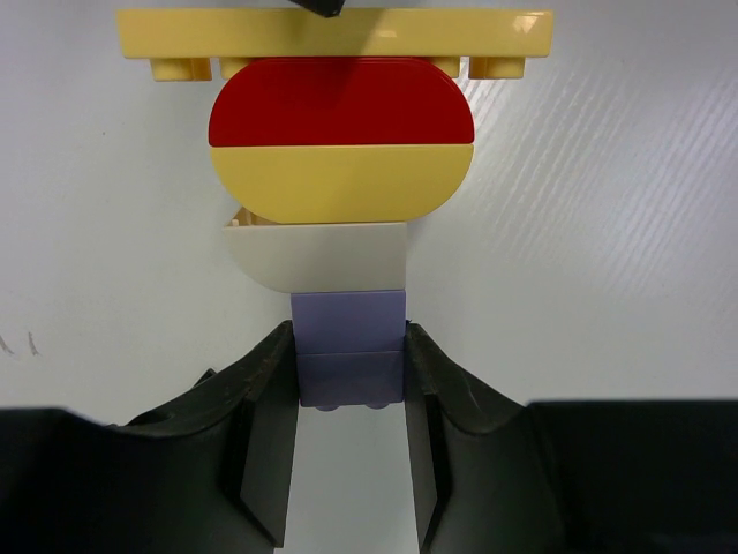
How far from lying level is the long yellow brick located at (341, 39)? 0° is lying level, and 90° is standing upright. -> 8 deg.
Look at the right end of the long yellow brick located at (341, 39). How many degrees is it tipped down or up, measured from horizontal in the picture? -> 0 deg.
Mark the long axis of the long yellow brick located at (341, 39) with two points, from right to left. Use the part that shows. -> (552, 40) and (119, 40)
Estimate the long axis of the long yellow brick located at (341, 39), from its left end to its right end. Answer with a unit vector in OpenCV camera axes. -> [1.00, -0.02, 0.04]
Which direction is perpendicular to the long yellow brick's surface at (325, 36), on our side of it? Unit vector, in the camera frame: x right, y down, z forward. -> [0.05, 0.45, -0.89]
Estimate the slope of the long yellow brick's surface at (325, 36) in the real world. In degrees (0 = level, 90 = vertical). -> 20 deg.
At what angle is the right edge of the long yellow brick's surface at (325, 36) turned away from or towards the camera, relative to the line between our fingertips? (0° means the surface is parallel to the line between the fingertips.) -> Away by 3 deg.
